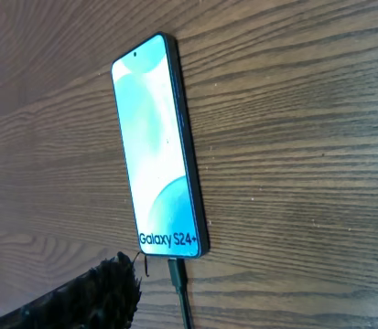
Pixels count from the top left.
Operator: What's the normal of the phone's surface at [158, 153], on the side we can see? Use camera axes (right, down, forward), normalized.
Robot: [-0.77, 0.09, -0.64]
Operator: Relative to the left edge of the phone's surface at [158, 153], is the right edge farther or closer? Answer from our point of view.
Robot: closer
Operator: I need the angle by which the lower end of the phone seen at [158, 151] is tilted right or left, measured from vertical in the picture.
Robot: right by 9 degrees
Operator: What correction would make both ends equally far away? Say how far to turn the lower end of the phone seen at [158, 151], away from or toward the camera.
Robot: turn it away from the camera by 7 degrees
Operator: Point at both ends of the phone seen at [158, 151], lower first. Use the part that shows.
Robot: [177, 262] and [139, 32]
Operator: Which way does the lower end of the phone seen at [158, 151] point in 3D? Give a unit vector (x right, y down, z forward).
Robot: [0.16, 0.99, -0.06]
